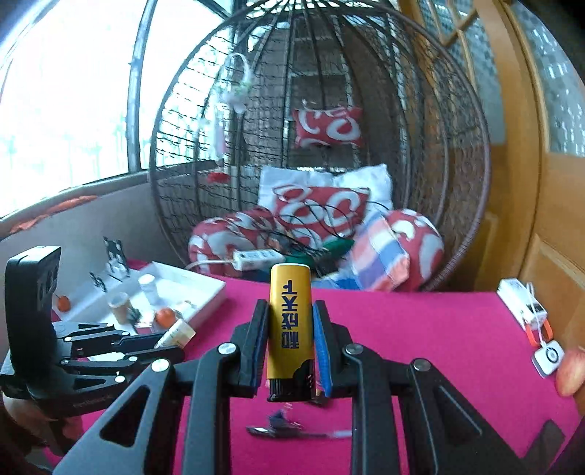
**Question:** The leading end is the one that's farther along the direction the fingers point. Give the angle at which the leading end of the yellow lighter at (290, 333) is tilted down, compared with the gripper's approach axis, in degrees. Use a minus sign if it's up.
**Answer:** -39

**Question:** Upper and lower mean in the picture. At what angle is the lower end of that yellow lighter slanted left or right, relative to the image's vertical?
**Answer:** 1 degree left

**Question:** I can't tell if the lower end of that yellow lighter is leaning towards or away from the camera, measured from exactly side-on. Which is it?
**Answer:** towards the camera

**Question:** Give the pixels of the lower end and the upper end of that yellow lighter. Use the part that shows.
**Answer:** (290, 401) and (291, 263)

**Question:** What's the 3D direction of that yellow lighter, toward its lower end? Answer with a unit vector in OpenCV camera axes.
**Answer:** [0.00, 0.78, -0.62]

